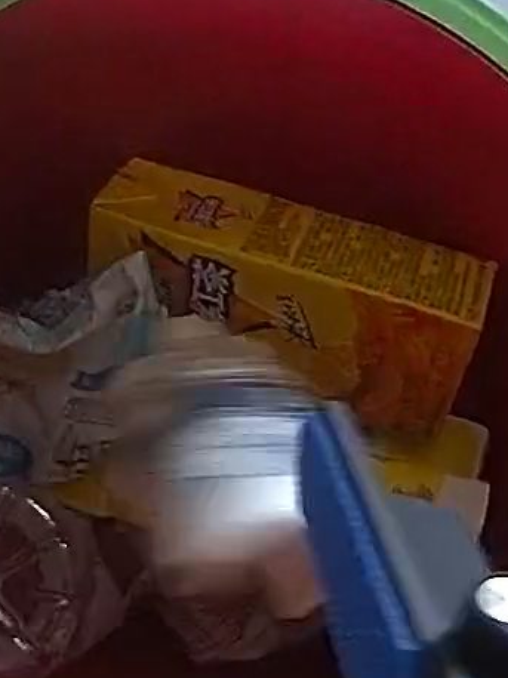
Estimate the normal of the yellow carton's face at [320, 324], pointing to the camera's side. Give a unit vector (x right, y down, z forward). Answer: x=-0.26, y=0.58, z=-0.77
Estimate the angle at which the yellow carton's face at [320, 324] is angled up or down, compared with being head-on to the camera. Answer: 36 degrees down.
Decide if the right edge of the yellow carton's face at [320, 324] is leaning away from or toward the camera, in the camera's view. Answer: Toward the camera.
